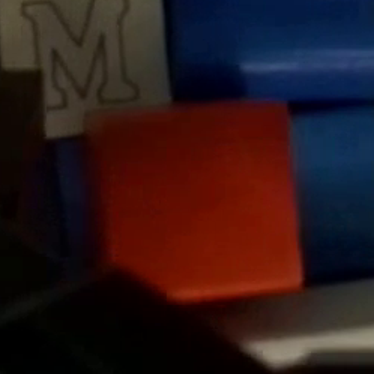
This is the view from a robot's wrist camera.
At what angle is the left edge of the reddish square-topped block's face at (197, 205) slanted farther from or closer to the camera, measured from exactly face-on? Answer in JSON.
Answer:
{"direction": "closer", "degrees": 8}
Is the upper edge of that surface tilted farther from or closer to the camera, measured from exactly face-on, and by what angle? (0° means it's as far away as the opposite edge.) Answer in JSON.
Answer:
{"direction": "closer", "degrees": 4}
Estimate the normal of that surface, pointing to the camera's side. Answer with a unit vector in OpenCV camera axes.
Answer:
(0.12, 0.05, -0.99)
